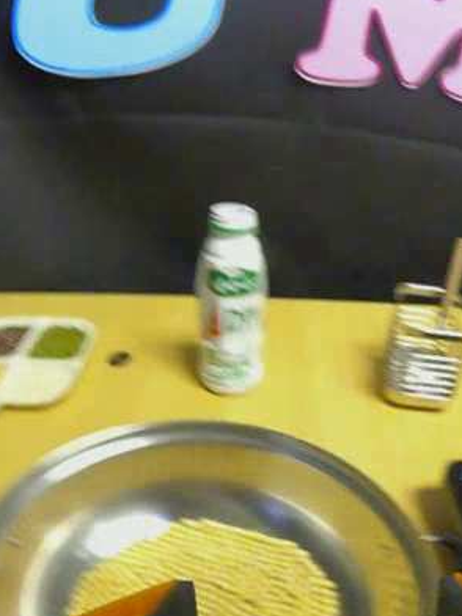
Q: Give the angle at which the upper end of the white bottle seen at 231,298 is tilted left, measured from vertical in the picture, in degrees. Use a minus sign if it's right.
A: -1
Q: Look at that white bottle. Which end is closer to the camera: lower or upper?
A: upper
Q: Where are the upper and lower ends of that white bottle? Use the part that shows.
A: 234,203 and 231,393
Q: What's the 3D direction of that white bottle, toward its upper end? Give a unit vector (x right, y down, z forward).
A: (0.01, -0.93, -0.37)
